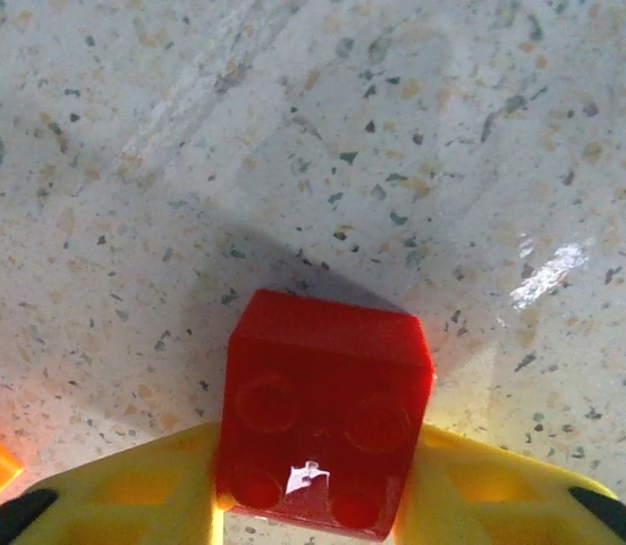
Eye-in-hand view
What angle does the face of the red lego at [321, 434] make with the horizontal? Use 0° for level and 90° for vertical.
3 degrees
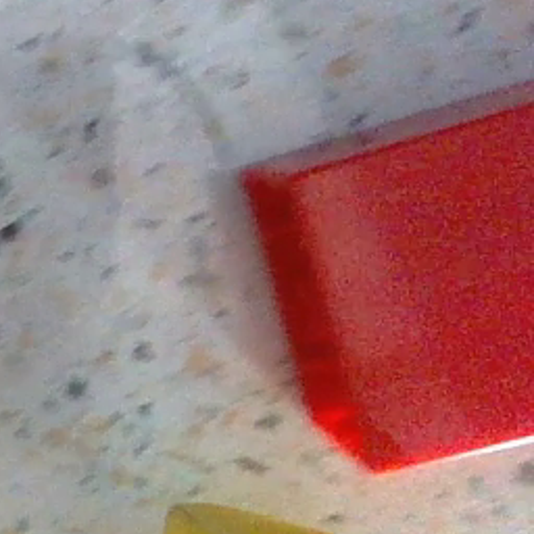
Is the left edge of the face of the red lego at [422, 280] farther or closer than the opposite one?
closer
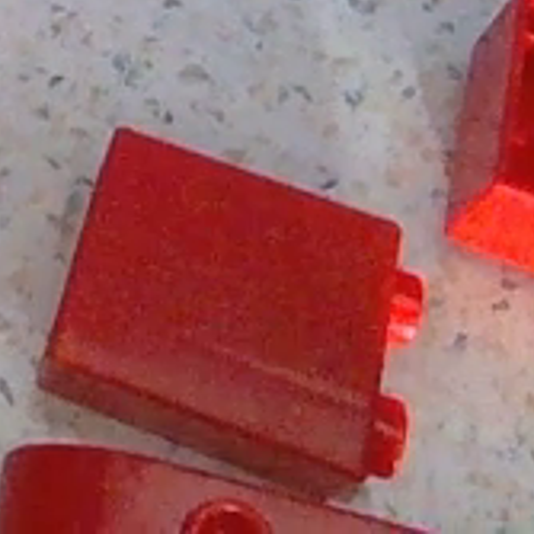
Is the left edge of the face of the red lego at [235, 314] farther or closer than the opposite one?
closer
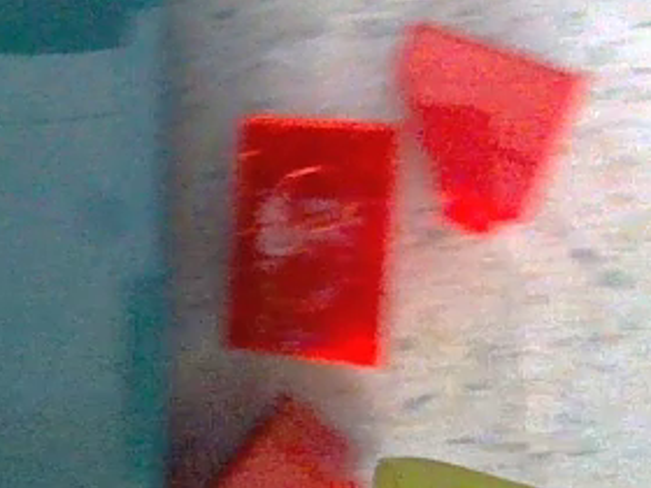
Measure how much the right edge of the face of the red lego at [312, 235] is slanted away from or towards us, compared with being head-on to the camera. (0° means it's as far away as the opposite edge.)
3 degrees towards
